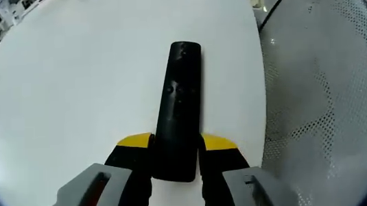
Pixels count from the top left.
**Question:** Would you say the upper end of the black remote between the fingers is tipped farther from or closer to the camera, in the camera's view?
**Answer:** farther

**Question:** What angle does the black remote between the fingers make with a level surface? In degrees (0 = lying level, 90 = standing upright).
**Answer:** 7 degrees

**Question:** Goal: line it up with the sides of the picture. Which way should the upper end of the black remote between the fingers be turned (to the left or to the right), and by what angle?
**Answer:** turn it left by 6 degrees

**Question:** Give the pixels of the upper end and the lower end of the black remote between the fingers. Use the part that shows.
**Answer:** (186,42) and (172,181)

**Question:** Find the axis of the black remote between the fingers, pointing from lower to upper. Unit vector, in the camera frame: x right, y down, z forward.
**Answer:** x=0.09, y=-0.97, z=0.24

